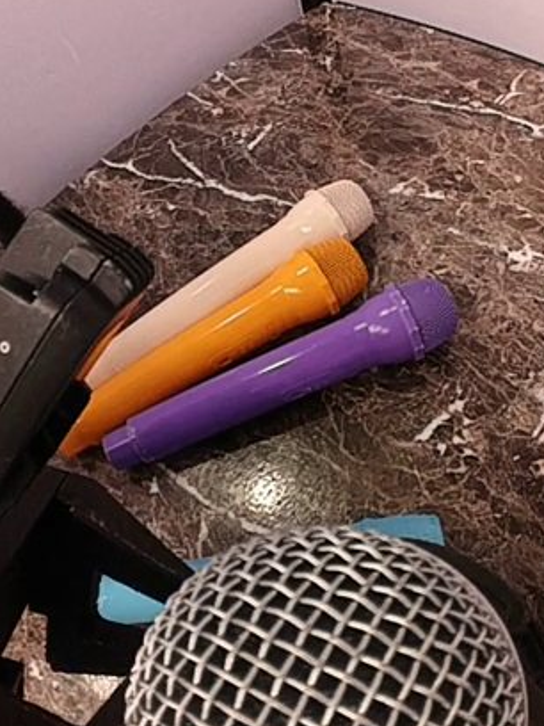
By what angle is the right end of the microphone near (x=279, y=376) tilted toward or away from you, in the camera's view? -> Toward by 5°.
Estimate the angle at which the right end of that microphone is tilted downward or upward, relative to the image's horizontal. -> Up by 24°.
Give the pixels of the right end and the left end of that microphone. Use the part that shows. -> (x=452, y=299) and (x=107, y=455)
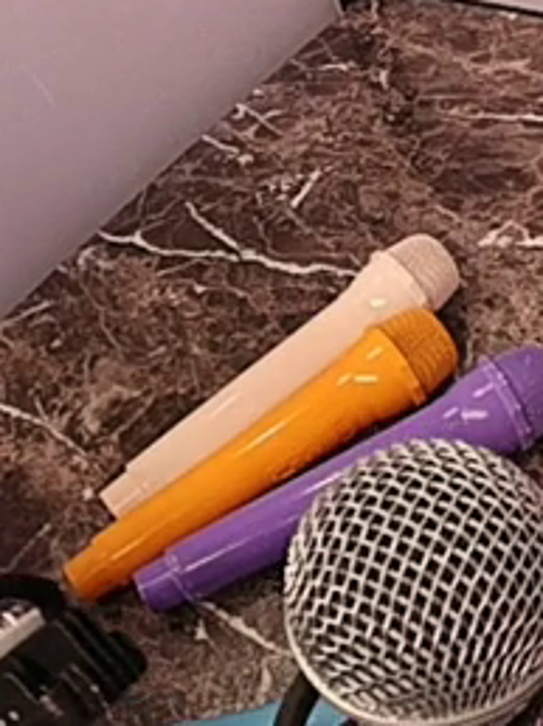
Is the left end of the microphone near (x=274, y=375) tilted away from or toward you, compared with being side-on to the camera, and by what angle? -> Toward by 4°.
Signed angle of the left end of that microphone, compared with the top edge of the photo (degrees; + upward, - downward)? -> -38
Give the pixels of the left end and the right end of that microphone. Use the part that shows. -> (x=106, y=505) and (x=441, y=245)
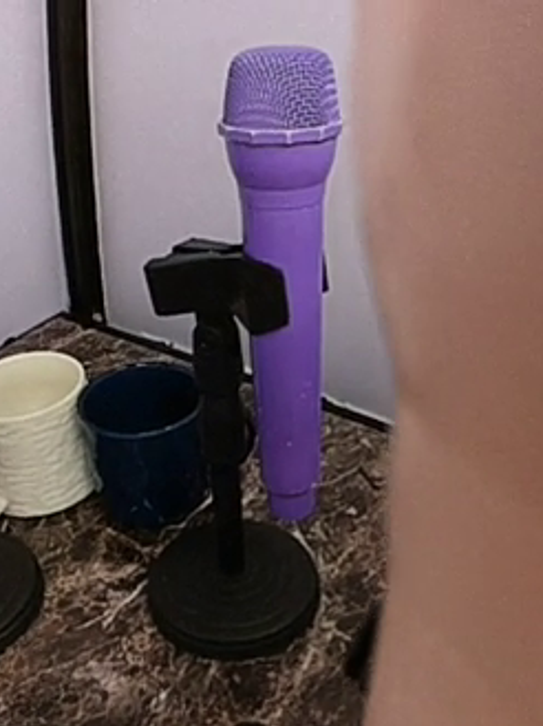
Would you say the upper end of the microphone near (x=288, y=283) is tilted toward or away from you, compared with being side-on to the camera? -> Toward.
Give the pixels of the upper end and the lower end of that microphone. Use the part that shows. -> (x=287, y=46) and (x=296, y=519)
